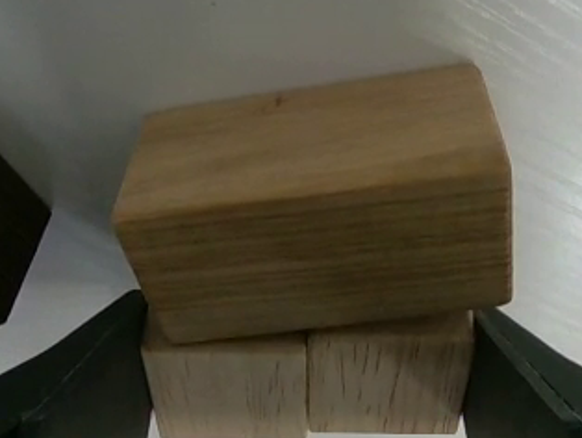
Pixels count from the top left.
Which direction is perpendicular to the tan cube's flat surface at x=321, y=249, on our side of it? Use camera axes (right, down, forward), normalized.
[-0.04, 0.64, -0.77]
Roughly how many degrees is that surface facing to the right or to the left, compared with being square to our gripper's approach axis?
1 deg to the left
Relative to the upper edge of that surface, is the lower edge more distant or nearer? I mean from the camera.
more distant
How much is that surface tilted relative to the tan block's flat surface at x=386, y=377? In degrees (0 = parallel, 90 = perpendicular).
4 deg
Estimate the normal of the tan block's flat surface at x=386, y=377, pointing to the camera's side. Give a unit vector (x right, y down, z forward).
[-0.05, 0.58, -0.81]
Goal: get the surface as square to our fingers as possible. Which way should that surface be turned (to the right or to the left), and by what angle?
turn it 2 deg to the right
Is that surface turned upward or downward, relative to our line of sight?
downward
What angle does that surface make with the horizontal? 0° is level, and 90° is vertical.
6 deg
